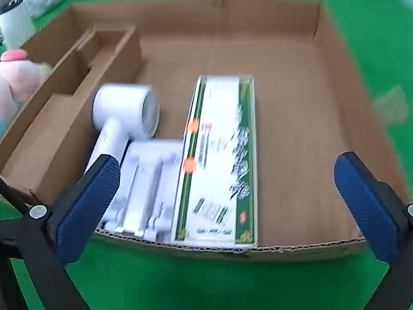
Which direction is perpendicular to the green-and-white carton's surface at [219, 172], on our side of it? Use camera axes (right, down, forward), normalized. [-0.10, -0.51, -0.85]
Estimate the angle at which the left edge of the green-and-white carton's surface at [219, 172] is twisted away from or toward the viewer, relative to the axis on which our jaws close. 3° away
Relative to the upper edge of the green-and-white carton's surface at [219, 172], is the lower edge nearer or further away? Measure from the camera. nearer
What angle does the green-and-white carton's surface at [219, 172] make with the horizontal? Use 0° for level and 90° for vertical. 5°
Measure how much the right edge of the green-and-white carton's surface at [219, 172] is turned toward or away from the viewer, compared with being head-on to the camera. 4° toward
